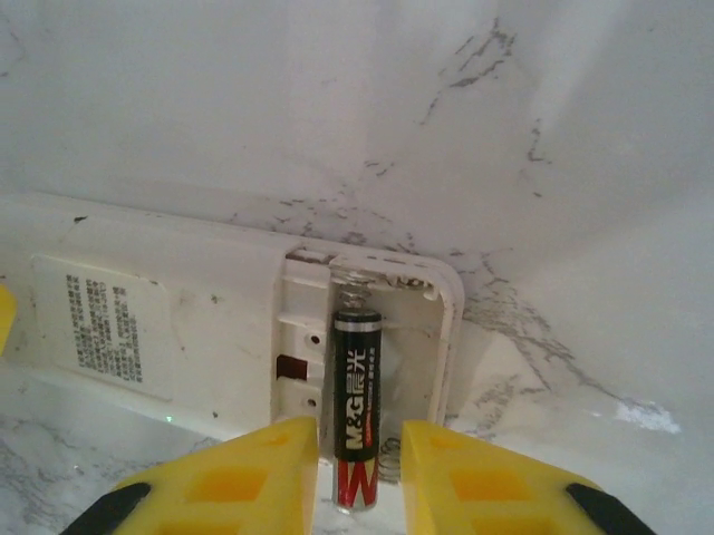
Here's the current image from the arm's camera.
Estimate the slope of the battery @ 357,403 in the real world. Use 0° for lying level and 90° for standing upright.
3°.
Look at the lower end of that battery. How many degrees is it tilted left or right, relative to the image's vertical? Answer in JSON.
{"direction": "none", "degrees": 0}
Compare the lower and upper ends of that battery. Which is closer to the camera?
Upper.
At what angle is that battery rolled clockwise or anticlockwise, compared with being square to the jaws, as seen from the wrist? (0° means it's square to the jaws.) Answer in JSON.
{"direction": "none", "degrees": 0}
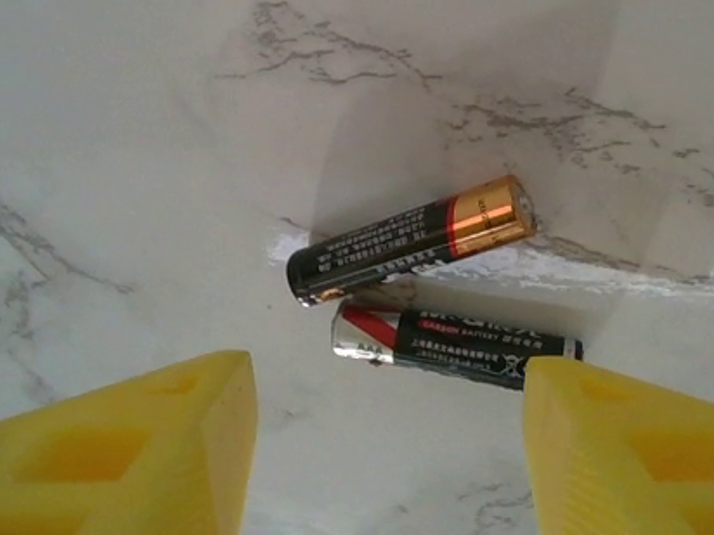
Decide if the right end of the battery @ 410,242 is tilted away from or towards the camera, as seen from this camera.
Towards.
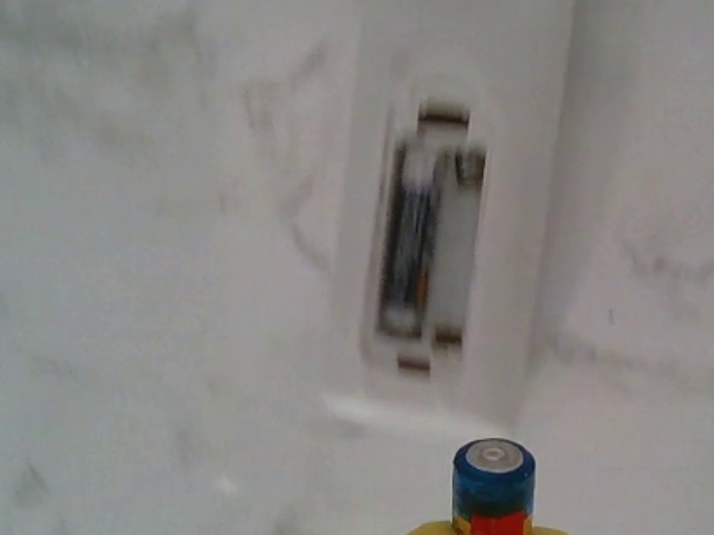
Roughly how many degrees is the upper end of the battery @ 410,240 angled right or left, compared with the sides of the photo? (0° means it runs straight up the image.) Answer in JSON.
{"direction": "right", "degrees": 4}
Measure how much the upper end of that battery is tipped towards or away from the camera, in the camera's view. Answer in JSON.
{"direction": "none", "degrees": 0}
